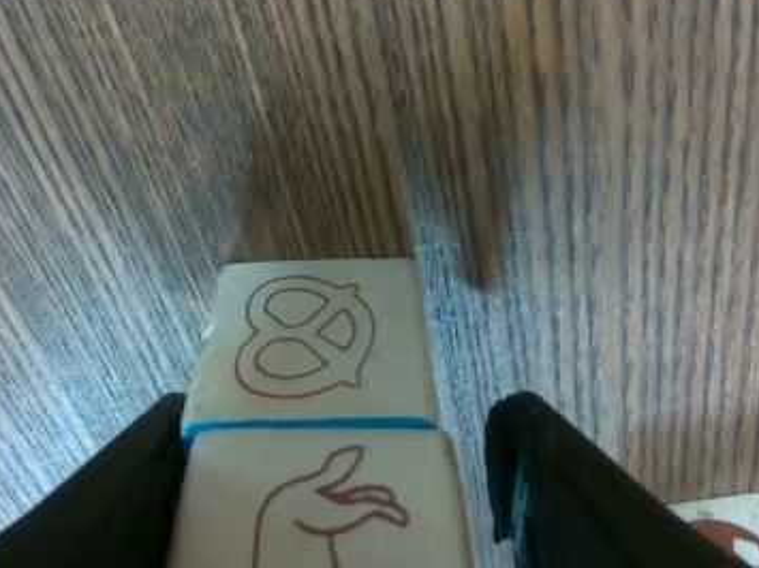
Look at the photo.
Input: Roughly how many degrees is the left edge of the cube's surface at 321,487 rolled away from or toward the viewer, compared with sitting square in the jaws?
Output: 4° away
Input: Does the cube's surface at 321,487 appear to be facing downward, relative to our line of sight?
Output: No
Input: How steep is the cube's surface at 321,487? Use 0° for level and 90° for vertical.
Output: 86°
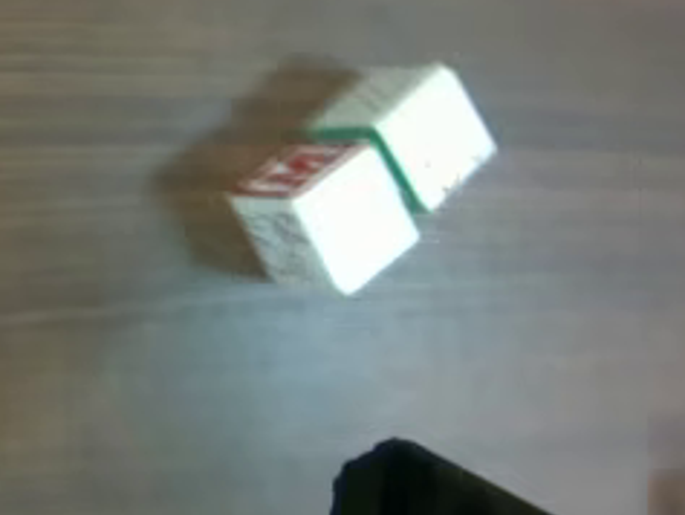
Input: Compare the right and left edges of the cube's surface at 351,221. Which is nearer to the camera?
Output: Left
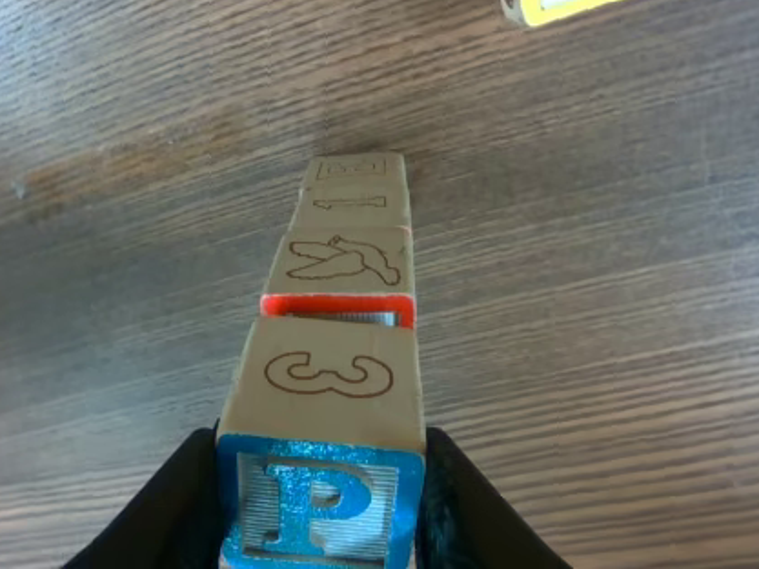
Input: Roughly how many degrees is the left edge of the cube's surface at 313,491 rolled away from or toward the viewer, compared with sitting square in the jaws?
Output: 6° away
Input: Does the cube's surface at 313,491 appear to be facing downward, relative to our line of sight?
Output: Yes
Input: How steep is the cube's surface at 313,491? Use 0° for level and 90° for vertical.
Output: 9°
